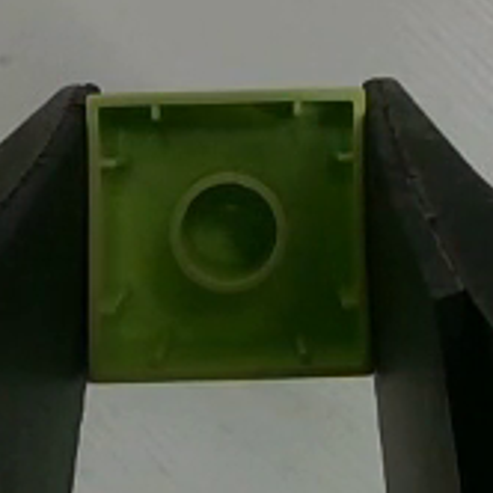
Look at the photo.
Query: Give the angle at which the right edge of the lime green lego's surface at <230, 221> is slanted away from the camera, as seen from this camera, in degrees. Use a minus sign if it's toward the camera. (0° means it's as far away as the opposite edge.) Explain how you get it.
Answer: Normal (right, down, forward): [0.02, -0.02, -1.00]
Result: 0
